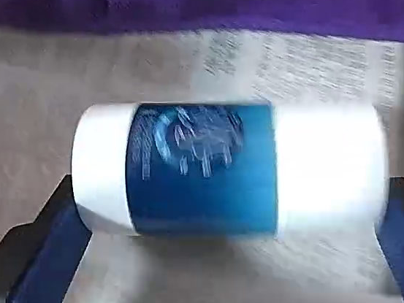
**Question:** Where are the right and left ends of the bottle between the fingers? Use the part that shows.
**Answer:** column 387, row 165 and column 72, row 170

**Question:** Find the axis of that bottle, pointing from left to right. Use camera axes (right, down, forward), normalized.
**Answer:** (1.00, -0.01, -0.03)

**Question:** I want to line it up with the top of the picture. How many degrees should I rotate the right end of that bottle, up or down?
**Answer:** turn it 1° down

